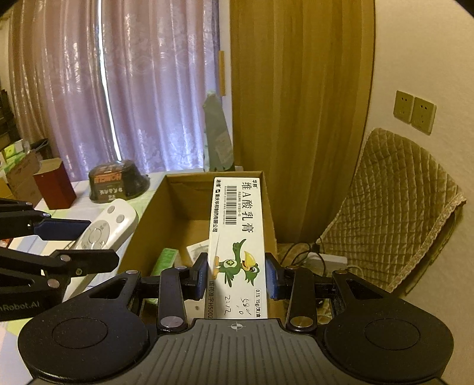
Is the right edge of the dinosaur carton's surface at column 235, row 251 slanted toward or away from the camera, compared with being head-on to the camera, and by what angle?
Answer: Toward by 1 degree
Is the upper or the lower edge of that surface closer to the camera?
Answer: Lower
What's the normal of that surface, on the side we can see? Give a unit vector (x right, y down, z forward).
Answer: (0.00, -0.63, -0.78)
